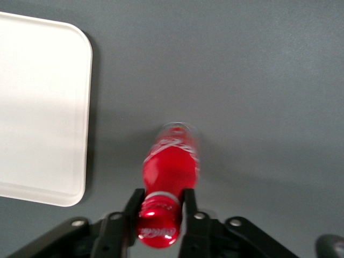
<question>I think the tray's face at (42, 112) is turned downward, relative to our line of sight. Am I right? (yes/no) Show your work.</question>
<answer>Normal (right, down, forward): (-0.06, 0.24, -0.97)
Result: yes</answer>
